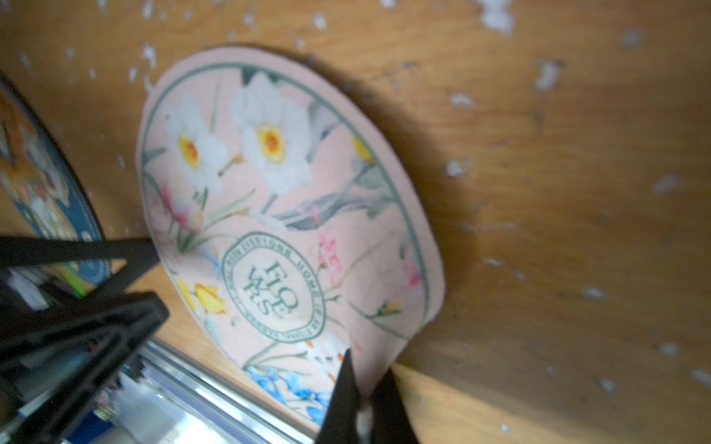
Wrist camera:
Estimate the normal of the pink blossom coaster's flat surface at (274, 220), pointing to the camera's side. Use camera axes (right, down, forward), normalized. x=-0.44, y=0.39, z=-0.81
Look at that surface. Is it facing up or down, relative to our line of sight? down
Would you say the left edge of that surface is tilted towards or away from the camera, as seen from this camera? away from the camera
